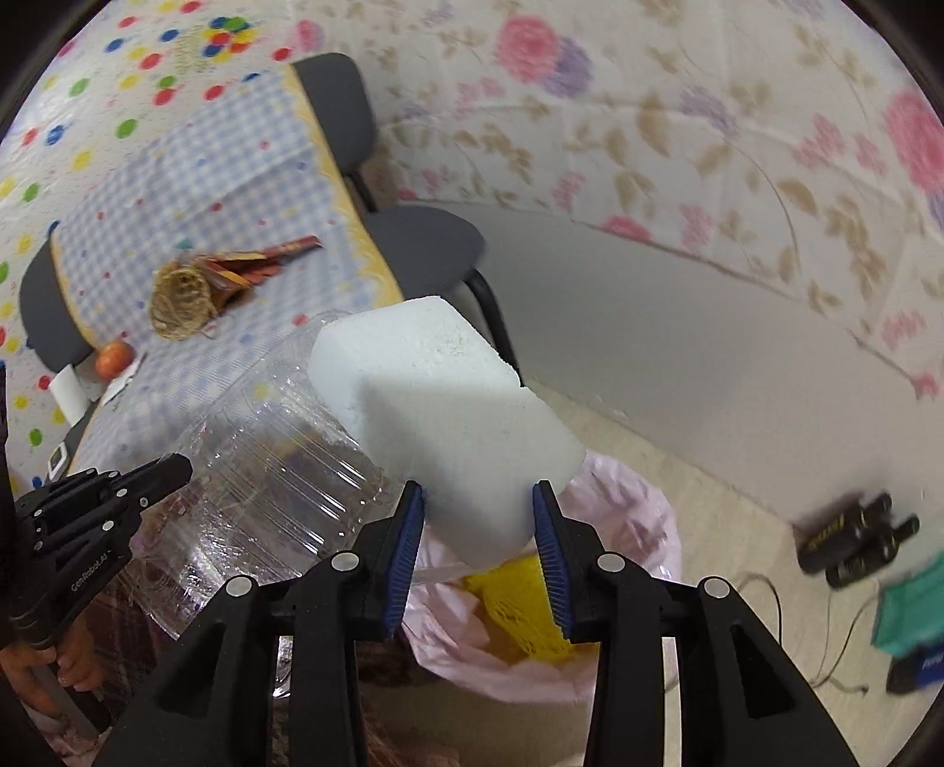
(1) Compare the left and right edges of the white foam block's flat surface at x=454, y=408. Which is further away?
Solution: right
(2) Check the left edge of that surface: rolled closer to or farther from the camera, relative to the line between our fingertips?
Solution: closer
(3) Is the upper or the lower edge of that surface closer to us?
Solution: lower
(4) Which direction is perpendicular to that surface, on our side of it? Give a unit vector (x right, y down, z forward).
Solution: x=0.37, y=-0.52, z=-0.77
